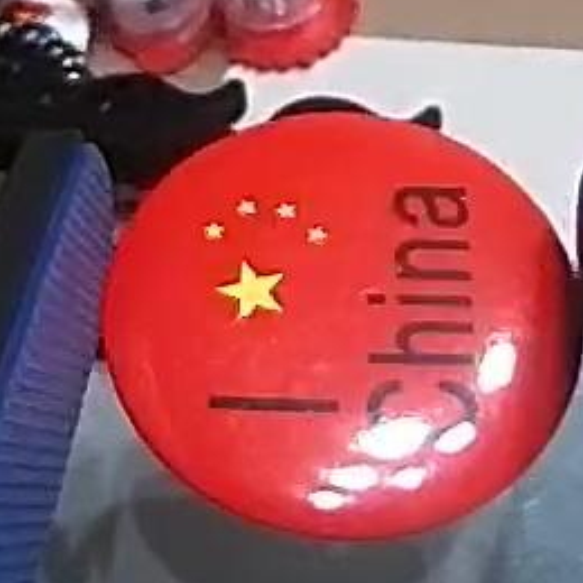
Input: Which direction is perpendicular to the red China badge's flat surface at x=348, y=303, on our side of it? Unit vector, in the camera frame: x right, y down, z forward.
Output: [0.02, -0.51, -0.86]
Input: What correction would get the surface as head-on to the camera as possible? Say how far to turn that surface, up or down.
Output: Turn it down by 30°
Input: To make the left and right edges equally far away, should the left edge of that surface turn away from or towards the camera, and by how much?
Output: Turn it away from the camera by 4°
